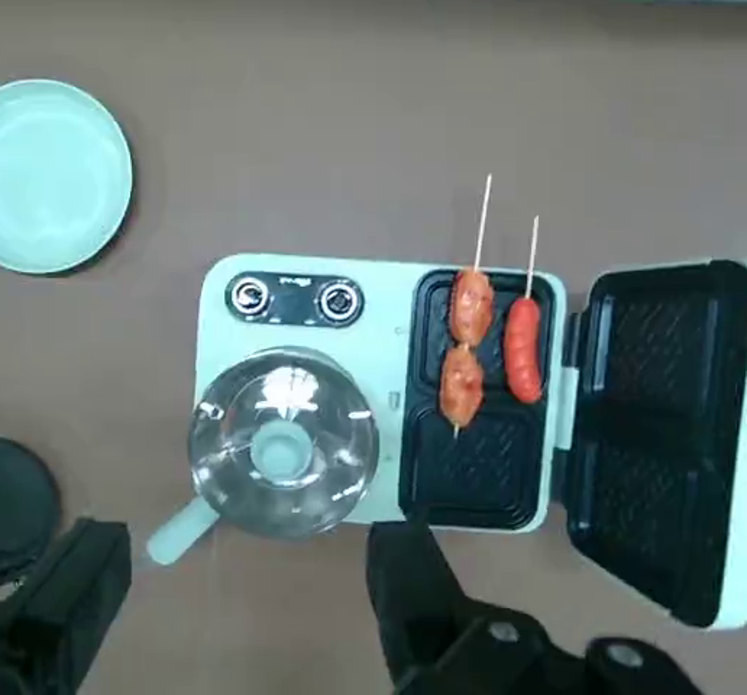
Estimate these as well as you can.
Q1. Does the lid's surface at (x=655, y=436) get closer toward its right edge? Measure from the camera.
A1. Yes

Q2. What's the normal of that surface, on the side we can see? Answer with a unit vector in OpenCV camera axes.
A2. (-0.96, -0.07, -0.26)

